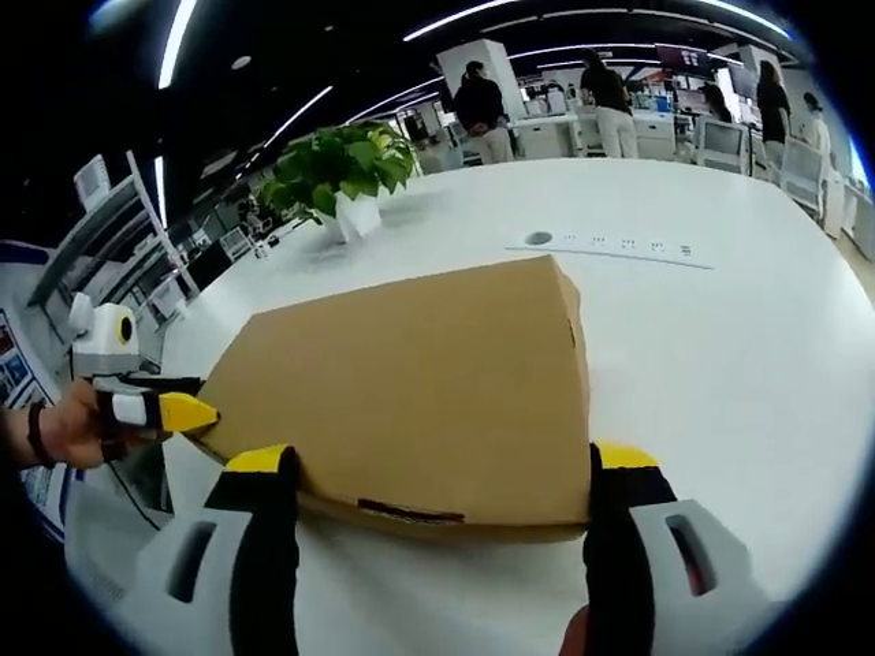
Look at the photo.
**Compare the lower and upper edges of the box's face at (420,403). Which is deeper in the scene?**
the upper edge

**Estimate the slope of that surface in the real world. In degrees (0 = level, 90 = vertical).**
1°

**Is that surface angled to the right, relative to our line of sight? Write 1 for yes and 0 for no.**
0

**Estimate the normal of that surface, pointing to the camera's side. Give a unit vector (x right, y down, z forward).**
(-0.32, -0.71, -0.62)

